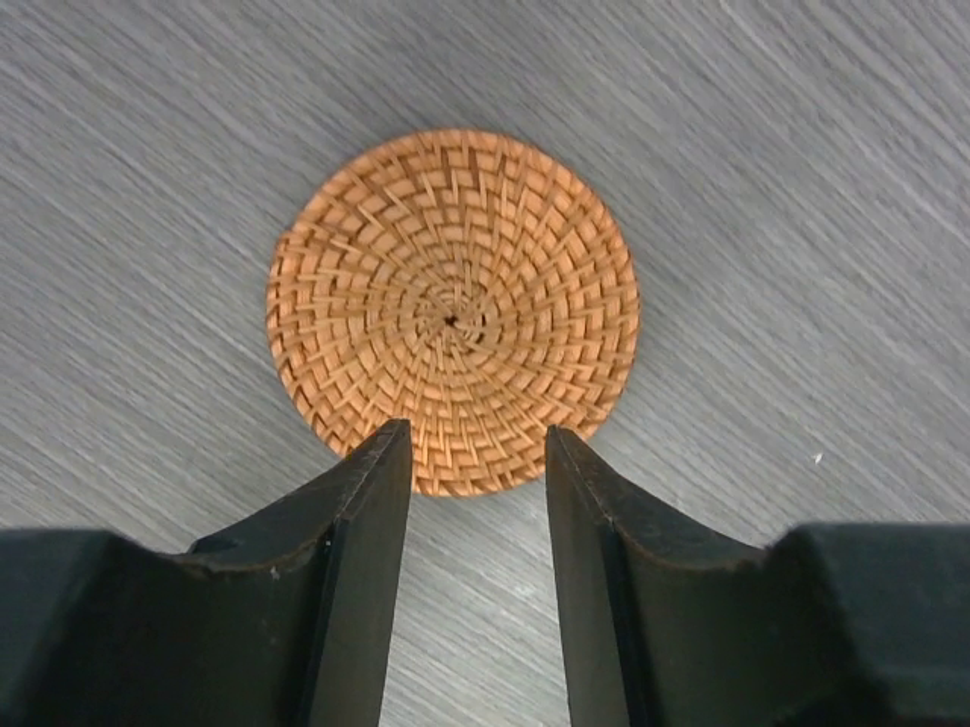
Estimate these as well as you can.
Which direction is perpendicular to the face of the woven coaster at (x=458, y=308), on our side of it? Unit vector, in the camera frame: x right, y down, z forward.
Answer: [0.03, 0.23, -0.97]
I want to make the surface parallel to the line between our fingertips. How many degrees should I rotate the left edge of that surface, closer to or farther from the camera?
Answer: turn it 1 deg farther from the camera
